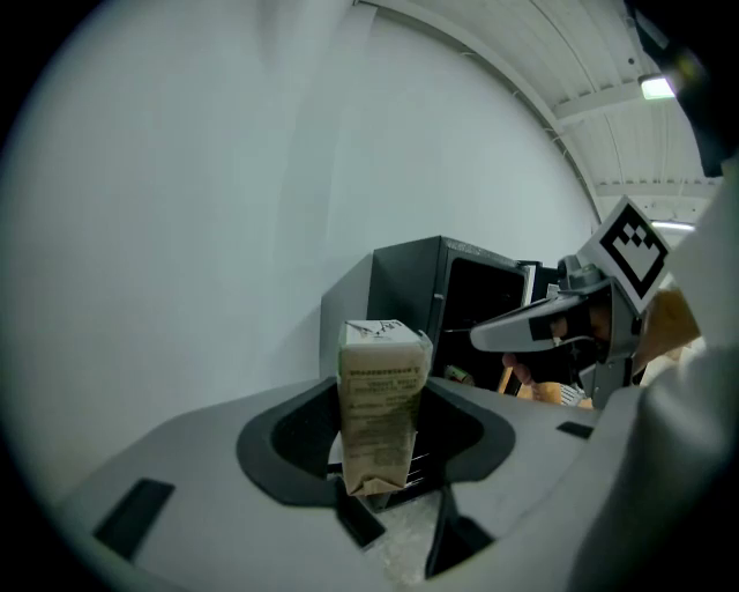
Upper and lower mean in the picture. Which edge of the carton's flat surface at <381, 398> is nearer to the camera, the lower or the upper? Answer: Upper
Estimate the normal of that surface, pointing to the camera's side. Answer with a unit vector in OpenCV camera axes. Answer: [0.02, 0.09, -1.00]
